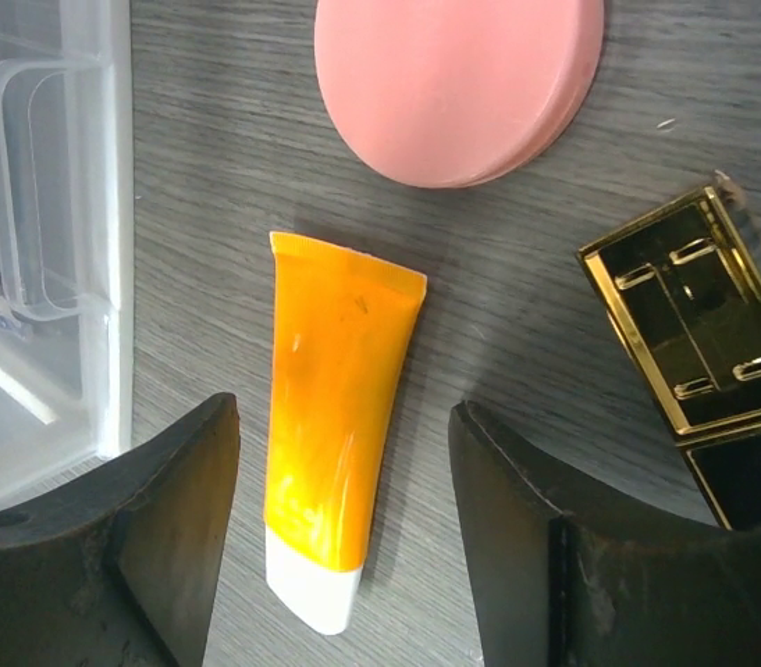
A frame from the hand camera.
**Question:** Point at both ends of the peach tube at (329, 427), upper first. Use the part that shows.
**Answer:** (354, 240) and (302, 631)

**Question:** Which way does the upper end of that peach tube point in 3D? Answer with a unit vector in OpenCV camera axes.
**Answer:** (0.15, -0.93, -0.33)

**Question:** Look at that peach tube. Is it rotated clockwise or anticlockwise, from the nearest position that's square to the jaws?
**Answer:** Clockwise

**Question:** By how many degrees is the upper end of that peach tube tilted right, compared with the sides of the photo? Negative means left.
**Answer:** 8

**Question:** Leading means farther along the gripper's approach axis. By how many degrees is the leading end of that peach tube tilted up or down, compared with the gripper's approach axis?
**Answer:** Up by 61 degrees

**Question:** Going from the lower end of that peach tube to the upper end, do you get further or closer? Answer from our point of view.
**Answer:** Closer

